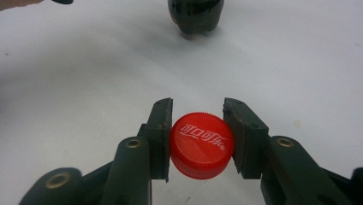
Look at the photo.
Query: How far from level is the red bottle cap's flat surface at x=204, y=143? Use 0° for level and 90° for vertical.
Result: 14 degrees
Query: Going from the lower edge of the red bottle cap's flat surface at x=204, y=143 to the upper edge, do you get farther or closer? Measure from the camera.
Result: Farther
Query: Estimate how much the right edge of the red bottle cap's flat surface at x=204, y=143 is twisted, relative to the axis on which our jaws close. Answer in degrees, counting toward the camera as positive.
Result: -3
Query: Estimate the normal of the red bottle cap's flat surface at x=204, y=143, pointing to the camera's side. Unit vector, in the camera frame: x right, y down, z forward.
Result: [0.07, -0.60, -0.80]
